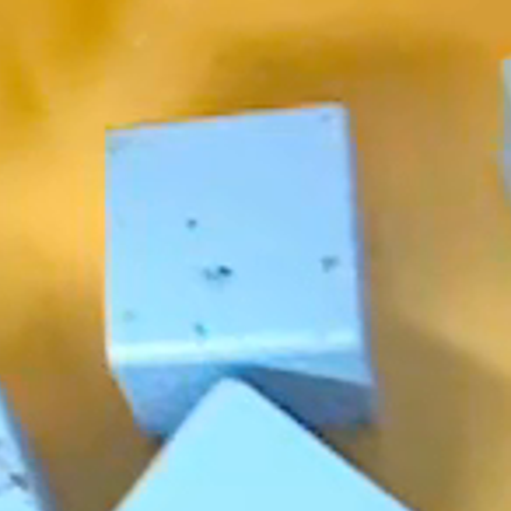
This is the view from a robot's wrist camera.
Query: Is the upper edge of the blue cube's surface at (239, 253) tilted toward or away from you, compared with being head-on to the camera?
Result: away
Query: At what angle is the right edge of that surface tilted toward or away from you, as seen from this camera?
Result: 9° toward
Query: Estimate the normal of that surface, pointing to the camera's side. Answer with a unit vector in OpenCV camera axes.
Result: x=-0.14, y=-0.37, z=-0.92
